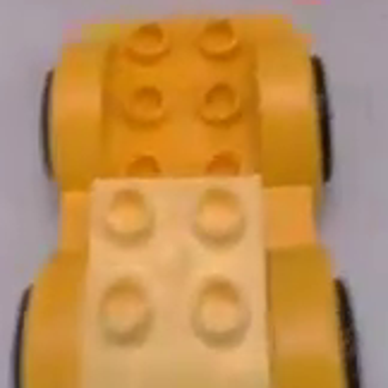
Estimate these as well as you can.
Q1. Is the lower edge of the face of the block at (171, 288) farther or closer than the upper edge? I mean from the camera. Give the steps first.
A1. Normal (right, down, forward): [-0.07, -0.41, -0.91]
Result: Closer

